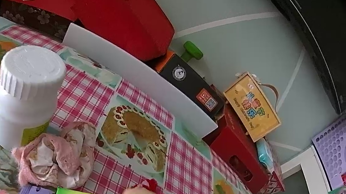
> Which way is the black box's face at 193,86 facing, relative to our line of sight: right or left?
Right
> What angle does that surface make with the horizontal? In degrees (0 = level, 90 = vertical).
69 degrees
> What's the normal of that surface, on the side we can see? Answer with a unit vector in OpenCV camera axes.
(0.29, 0.32, -0.90)
